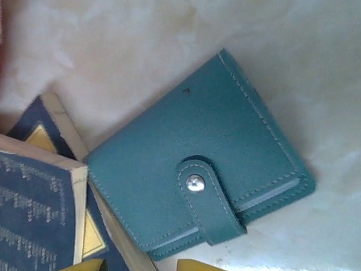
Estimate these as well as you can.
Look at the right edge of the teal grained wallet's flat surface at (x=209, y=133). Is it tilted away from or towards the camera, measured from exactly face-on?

Towards

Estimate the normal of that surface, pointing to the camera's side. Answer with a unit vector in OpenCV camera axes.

(-0.34, 0.13, -0.93)

